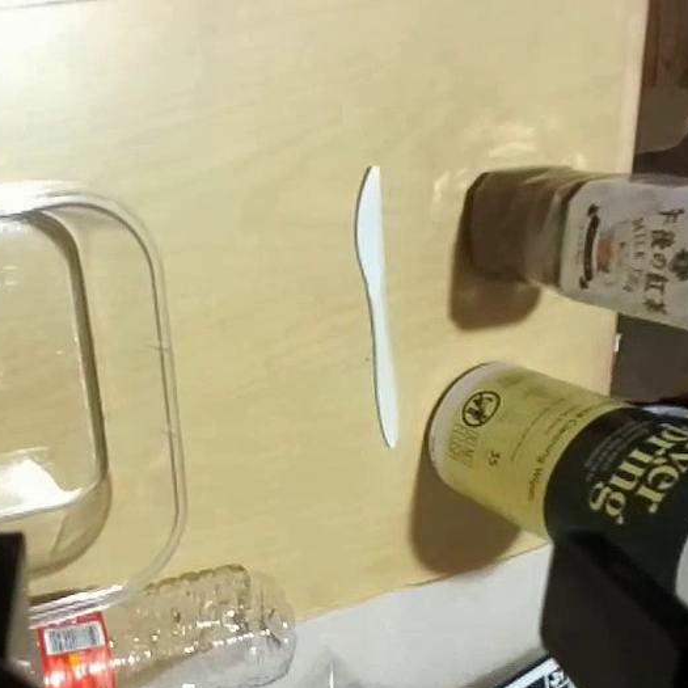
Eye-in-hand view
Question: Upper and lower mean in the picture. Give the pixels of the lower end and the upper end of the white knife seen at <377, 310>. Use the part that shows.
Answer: <392, 447> and <362, 168>

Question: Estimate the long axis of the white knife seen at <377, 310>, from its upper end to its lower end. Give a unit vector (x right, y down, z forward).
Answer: [0.13, 0.93, 0.33]

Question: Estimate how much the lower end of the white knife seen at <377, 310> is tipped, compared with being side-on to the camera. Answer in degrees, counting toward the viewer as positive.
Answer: -18

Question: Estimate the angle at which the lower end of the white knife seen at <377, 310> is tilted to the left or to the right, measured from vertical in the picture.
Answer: to the right by 6 deg

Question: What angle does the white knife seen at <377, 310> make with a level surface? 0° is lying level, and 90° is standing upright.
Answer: 0 deg

